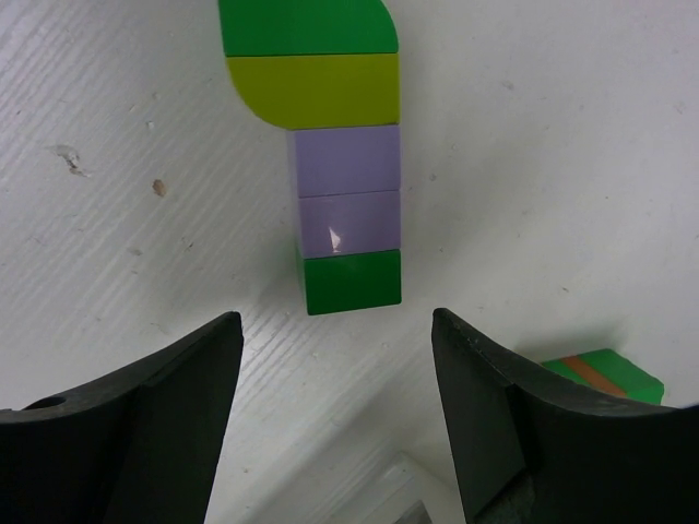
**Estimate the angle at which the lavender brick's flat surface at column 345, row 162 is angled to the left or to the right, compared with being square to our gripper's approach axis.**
14° right.

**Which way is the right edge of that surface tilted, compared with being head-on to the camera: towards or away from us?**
Away.

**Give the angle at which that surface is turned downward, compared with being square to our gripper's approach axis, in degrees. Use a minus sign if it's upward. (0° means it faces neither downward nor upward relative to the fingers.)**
-31

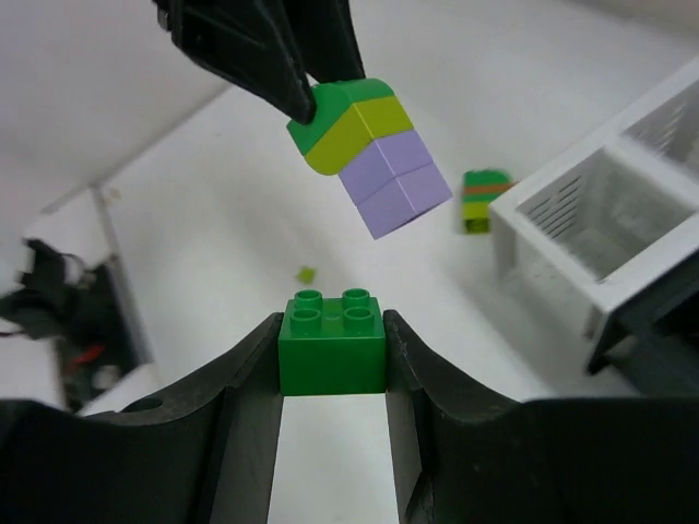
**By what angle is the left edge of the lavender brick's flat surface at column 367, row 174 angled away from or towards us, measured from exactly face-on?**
38° away.

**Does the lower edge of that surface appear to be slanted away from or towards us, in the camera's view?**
Away.

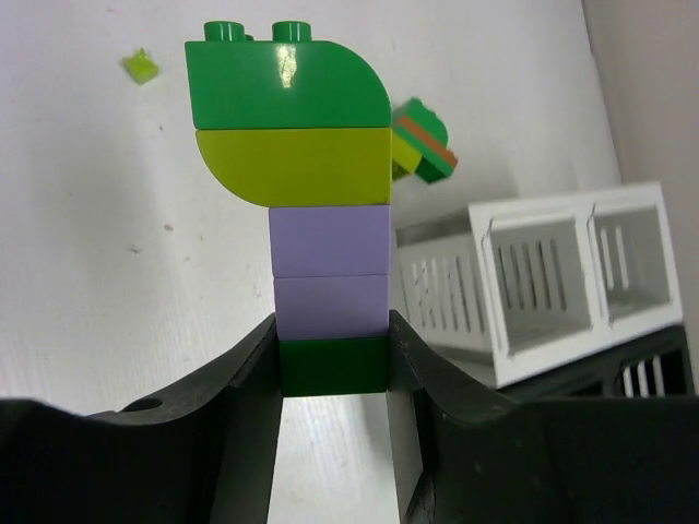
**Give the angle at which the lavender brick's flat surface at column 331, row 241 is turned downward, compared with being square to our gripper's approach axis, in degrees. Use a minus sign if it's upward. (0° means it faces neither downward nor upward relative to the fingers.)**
-32

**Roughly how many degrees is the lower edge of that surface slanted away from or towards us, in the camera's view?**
15° away.

